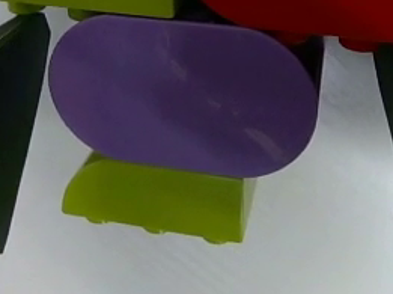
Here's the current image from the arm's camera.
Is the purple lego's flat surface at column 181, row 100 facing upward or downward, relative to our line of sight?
Downward
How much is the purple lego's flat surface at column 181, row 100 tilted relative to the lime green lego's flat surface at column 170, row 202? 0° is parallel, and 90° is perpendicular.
1 degree
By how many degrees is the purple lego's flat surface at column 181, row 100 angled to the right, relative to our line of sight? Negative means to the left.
-18
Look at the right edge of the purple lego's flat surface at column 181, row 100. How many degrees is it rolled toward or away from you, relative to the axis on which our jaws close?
13 degrees toward me
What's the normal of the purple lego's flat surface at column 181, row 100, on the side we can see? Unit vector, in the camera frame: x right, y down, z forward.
(-0.25, 0.55, -0.79)
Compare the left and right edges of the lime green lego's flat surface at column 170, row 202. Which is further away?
The left edge
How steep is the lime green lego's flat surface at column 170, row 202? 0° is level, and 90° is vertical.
1 degree
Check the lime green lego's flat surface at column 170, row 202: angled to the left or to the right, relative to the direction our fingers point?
To the left
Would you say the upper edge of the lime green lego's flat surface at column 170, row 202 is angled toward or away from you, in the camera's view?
Toward me
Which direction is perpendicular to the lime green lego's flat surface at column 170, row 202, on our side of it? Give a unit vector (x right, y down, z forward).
(-0.26, 0.56, -0.78)
